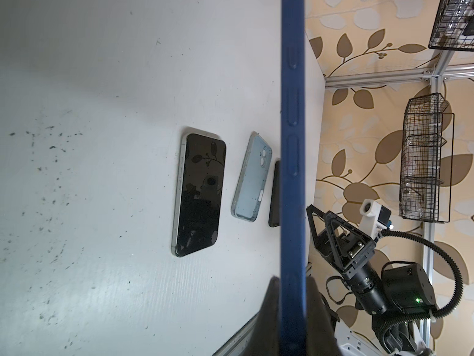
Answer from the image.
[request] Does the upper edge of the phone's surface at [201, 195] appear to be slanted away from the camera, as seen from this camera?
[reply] Nope
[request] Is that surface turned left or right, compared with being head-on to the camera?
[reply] Right
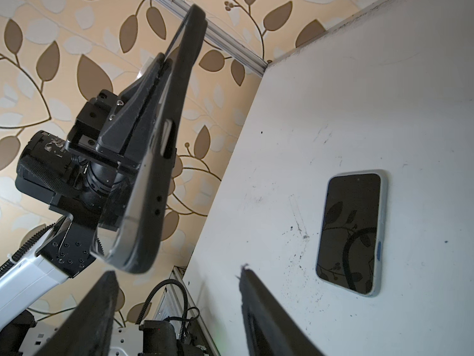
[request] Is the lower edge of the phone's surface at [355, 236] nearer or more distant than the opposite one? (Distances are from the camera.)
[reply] Nearer
